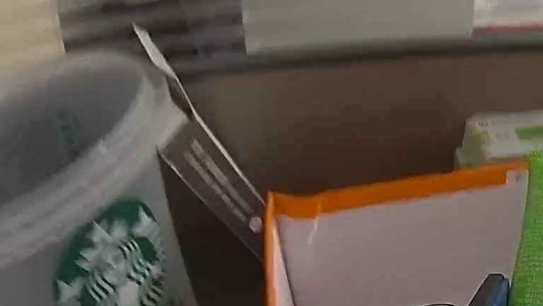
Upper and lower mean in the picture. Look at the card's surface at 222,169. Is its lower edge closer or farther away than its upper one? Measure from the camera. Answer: farther away
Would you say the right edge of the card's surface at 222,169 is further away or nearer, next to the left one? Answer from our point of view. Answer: further away
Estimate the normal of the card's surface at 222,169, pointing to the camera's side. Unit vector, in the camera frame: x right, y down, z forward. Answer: x=0.57, y=0.35, z=-0.74
